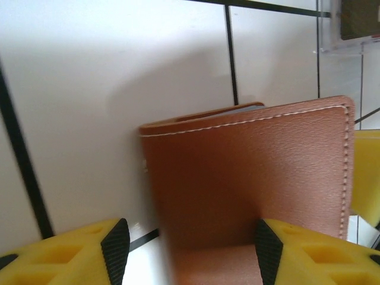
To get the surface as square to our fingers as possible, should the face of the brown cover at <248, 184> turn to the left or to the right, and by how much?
Turn it 2 degrees to the left
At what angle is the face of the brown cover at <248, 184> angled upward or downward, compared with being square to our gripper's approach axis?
9 degrees upward
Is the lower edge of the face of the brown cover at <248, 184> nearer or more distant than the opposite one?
More distant
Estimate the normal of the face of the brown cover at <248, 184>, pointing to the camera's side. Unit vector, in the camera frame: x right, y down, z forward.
x=0.03, y=0.29, z=-0.96
